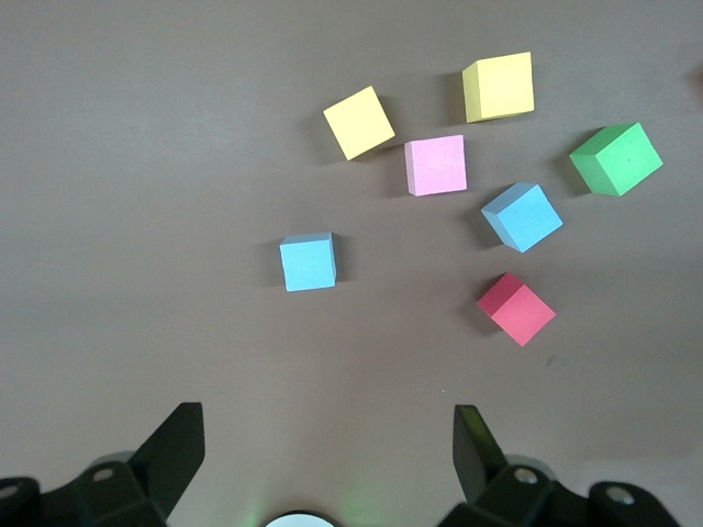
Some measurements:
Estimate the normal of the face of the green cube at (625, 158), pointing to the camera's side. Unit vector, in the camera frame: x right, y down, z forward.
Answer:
x=0.01, y=0.23, z=-0.97
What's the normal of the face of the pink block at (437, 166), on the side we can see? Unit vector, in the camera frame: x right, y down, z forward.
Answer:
x=0.01, y=0.22, z=-0.97
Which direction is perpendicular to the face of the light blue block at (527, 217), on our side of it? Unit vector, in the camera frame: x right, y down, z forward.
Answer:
x=0.00, y=0.23, z=-0.97
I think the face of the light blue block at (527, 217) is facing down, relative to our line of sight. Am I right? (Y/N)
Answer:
Y
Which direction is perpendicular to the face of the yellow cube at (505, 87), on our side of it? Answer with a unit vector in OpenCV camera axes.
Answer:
x=0.02, y=0.24, z=-0.97
